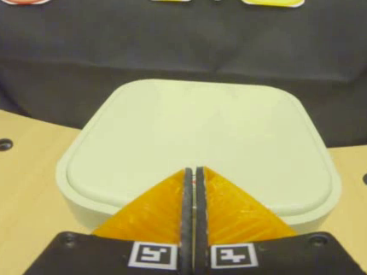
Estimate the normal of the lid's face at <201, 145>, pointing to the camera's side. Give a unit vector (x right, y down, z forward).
x=0.02, y=-0.76, z=-0.65
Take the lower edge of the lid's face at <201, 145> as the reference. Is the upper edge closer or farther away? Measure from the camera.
Farther away
